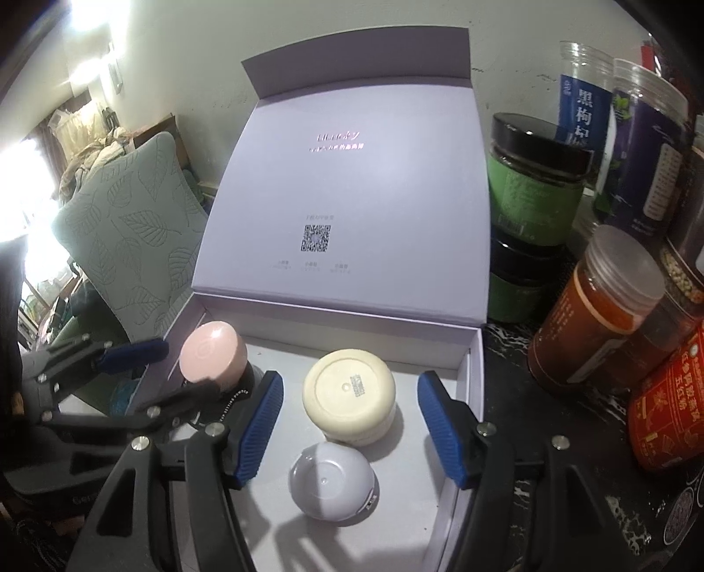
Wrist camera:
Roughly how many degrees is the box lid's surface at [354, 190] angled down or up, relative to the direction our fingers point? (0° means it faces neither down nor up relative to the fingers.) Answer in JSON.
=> {"direction": "up", "degrees": 23}
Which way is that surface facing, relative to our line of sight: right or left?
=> Left
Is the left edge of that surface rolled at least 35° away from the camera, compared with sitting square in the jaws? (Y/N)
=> N
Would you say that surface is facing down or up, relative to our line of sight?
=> Up
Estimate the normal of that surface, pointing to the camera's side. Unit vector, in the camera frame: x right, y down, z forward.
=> [-0.26, -0.20, -0.94]
